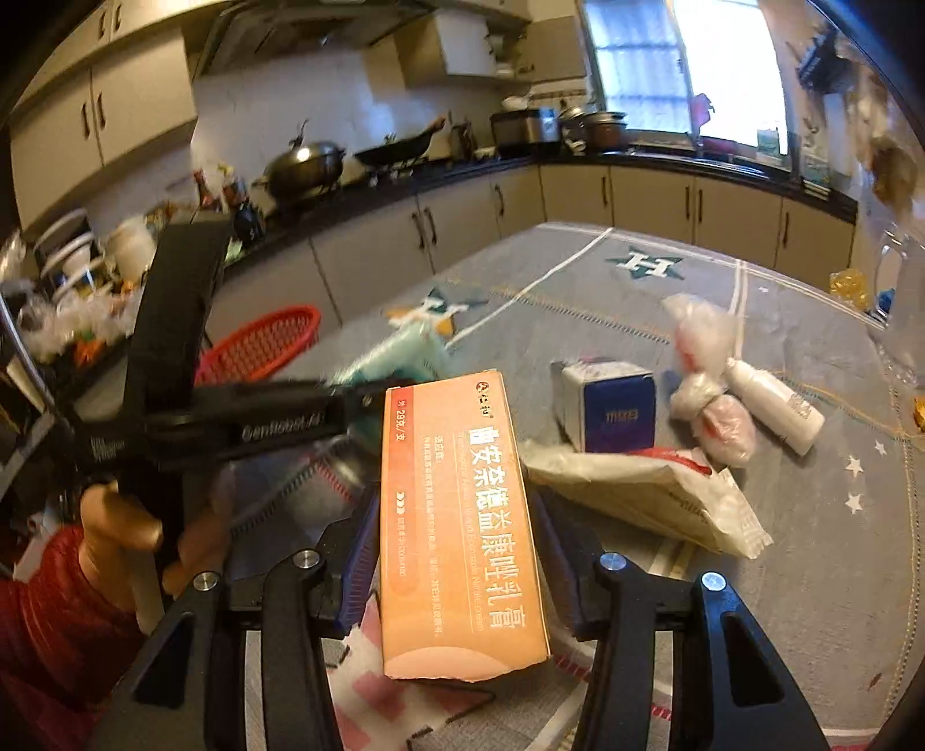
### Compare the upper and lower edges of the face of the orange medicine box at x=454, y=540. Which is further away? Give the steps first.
Normal (right, down, forward): x=-0.13, y=-0.68, z=-0.72
Result: Upper

